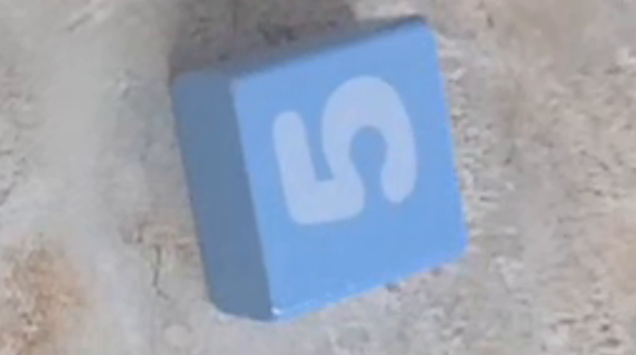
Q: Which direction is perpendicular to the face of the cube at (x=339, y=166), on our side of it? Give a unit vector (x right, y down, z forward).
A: (0.53, 0.08, -0.84)
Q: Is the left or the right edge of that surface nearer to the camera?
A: Left.
